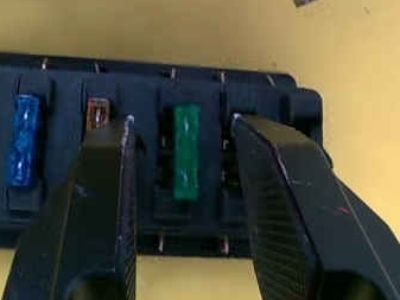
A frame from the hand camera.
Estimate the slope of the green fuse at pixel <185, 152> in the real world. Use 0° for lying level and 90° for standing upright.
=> 3°
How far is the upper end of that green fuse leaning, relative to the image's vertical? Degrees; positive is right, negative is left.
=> 0
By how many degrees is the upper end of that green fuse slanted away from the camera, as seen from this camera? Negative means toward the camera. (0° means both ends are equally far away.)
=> 7
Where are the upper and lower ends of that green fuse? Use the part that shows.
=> <186, 104> and <185, 200>
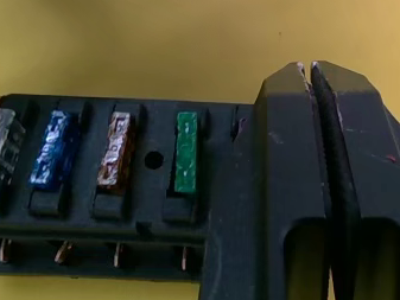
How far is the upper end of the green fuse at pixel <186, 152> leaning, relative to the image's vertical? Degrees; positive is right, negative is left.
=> 3
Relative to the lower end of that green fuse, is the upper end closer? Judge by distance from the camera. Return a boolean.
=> False
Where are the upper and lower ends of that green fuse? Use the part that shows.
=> <188, 112> and <184, 193>
